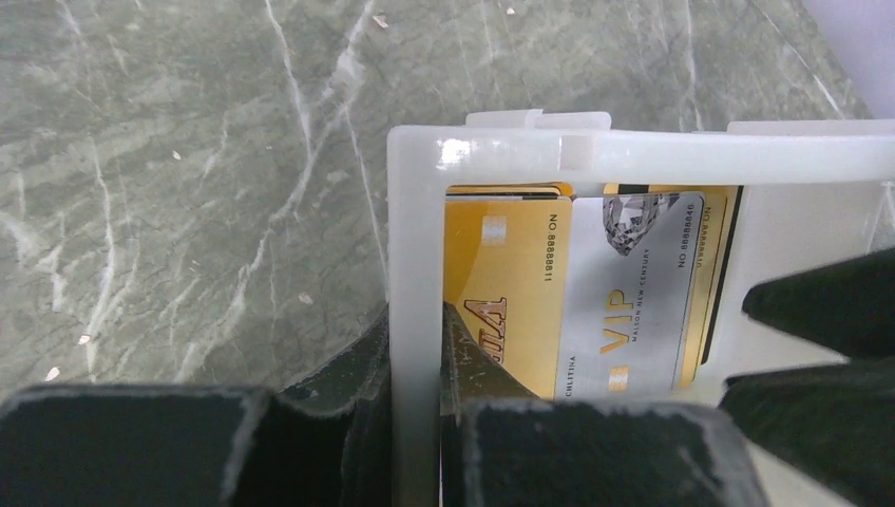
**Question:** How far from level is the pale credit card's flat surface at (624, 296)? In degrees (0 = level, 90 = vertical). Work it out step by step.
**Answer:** Normal (right, down, forward): [0.24, 0.28, -0.93]
Up: [0.33, -0.22, -0.92]
Result: 29°

